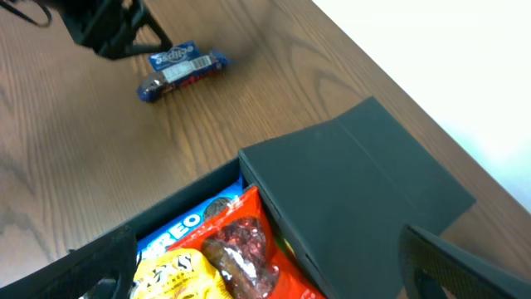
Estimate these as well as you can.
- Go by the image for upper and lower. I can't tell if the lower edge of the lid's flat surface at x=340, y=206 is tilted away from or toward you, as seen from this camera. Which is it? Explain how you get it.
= Normal (right, down, forward): x=0.41, y=-0.59, z=-0.70
Result: Toward.
